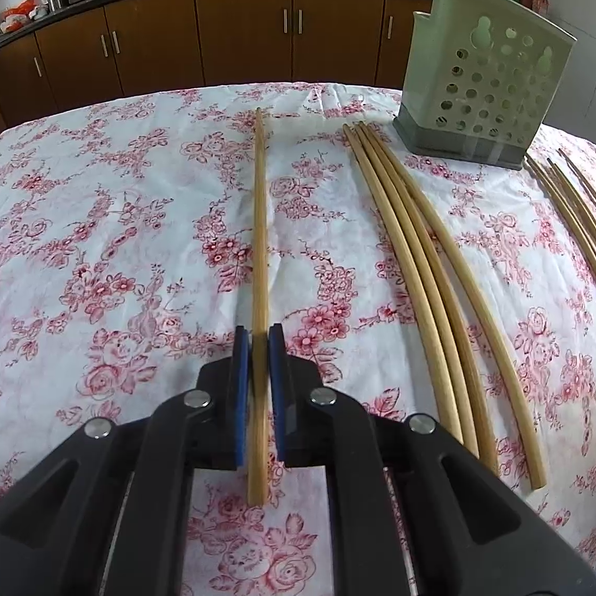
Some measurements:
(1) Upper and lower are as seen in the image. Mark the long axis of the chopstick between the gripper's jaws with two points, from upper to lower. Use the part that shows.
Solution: <260, 108> and <258, 505>
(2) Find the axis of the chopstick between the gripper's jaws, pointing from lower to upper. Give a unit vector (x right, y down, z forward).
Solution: [-0.07, -0.84, 0.53]
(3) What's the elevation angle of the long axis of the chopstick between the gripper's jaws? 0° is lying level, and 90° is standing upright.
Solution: 1 degree
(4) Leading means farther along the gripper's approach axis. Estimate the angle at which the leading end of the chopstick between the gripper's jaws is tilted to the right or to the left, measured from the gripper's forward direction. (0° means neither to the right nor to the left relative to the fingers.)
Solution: 1 degree to the right
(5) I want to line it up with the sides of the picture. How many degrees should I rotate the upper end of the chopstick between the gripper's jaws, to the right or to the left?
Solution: 0 degrees
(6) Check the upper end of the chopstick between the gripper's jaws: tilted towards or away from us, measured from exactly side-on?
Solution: Away from us
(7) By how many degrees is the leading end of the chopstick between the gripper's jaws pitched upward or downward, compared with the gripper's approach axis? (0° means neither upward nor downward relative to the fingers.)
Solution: 35 degrees upward
